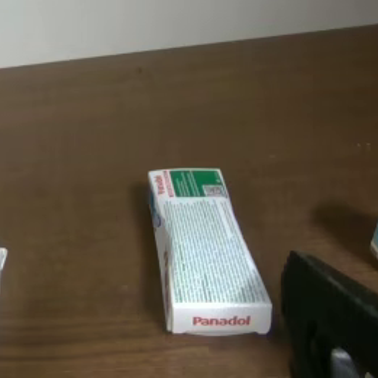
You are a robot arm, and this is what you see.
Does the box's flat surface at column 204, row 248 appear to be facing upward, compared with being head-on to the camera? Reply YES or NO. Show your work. Normal (right, down, forward): [0.04, -0.77, -0.64]
Result: YES
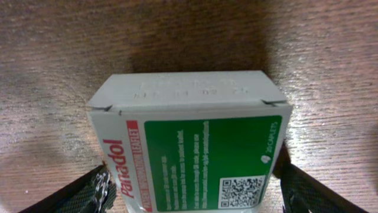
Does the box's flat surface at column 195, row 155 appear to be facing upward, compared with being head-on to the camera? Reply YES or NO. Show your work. Normal (right, down, forward): [0.02, 0.48, -0.88]
Result: NO
